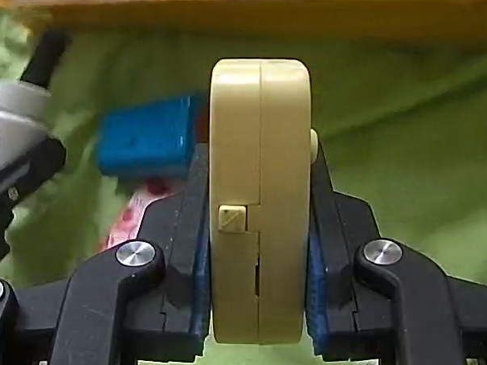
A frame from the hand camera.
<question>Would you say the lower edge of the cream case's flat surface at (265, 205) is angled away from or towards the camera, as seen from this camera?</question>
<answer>Away from the camera.</answer>
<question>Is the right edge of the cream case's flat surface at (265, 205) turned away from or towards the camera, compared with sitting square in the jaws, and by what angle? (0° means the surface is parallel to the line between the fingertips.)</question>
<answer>0°.</answer>
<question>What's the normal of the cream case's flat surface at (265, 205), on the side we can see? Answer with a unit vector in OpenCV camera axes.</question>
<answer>(-0.01, 0.29, -0.96)</answer>
